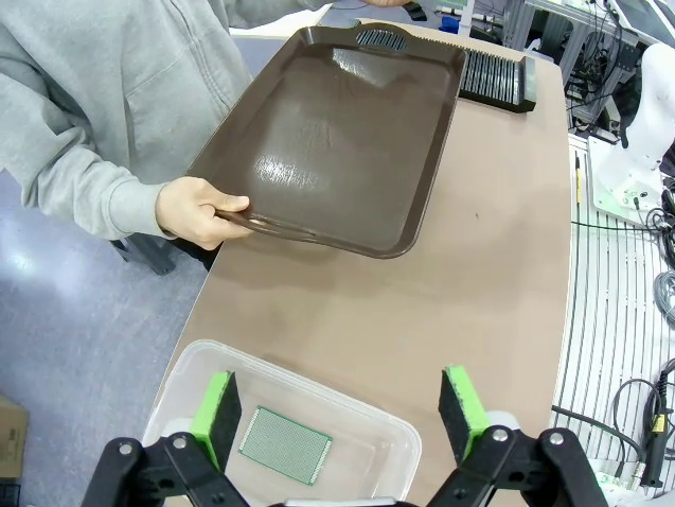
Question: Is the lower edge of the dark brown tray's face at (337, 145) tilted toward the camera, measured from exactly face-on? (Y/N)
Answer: Y

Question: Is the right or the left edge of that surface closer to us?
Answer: The right edge

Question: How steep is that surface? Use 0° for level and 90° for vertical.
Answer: 5°

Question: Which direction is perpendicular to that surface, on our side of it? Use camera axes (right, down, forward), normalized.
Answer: (-0.15, -0.43, -0.89)

